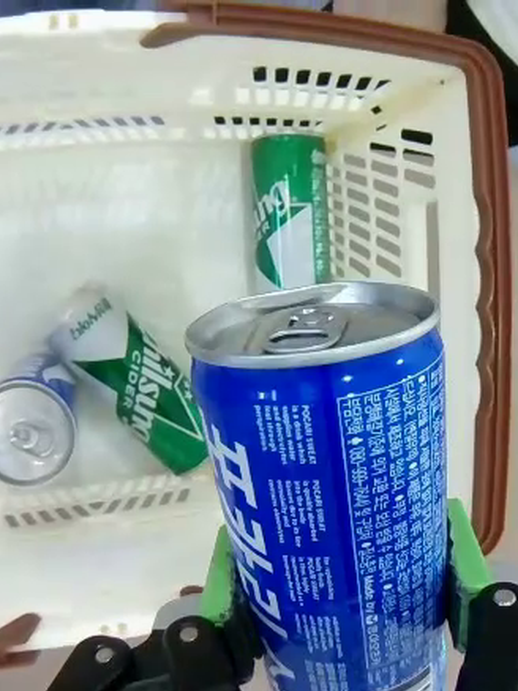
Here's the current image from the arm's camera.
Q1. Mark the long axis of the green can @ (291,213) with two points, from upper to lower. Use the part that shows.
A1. (289,135) and (293,291)

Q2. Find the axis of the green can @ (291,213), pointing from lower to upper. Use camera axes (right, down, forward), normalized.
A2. (-0.04, -1.00, -0.08)

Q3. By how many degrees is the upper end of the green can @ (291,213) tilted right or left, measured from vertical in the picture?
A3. 2° left

